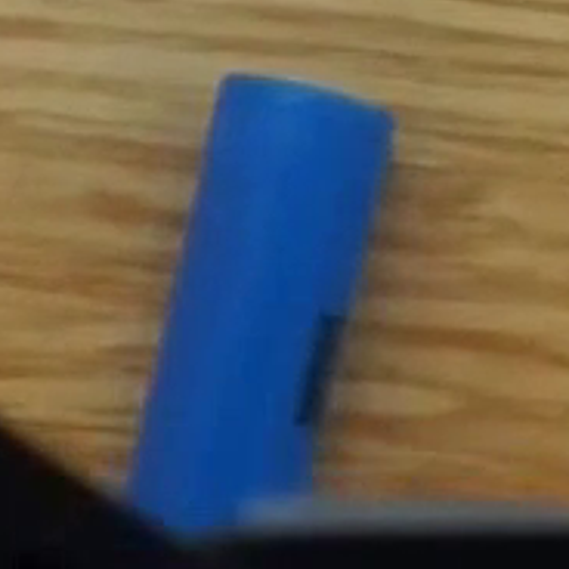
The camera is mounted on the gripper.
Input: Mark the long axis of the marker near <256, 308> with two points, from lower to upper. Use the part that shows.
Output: <190, 538> and <320, 85>
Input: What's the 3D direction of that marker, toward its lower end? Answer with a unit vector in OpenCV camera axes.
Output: [-0.29, 0.96, -0.03]
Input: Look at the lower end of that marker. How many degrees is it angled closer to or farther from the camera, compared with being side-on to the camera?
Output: closer by 1°
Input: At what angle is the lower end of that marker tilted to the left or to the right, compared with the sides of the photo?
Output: left by 16°
